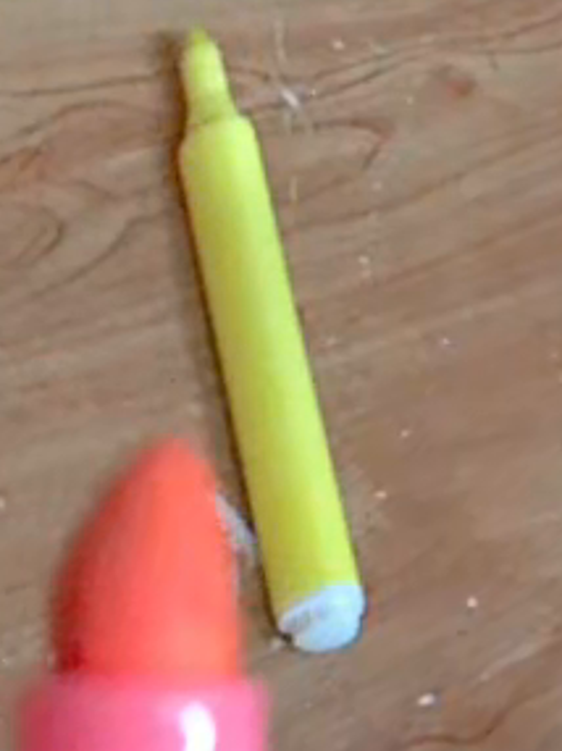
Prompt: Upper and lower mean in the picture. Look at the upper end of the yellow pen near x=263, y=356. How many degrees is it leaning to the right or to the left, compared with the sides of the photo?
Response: 12° to the left

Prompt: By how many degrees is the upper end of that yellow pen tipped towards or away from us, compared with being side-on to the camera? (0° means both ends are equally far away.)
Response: 33° away from us

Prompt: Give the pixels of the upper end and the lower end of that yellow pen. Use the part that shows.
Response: x=194, y=33 and x=325, y=651

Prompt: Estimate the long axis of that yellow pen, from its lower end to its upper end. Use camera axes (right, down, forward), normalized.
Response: [-0.22, -0.82, 0.52]

